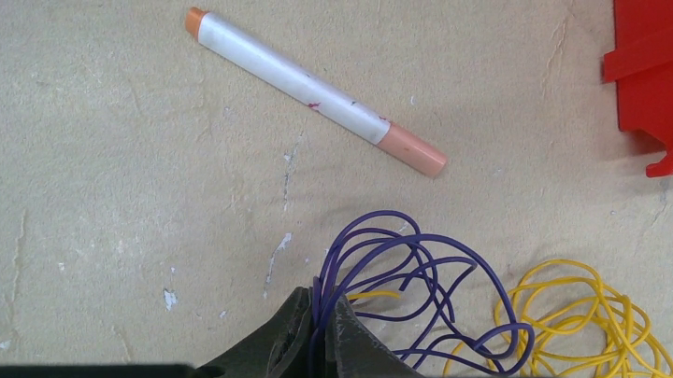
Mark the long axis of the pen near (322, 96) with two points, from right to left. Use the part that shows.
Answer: (442, 169) and (187, 15)
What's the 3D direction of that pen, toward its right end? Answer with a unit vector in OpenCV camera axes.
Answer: (0.86, 0.48, 0.15)
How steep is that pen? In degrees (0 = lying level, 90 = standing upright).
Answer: 0 degrees.
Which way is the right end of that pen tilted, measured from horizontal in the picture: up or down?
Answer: Down.
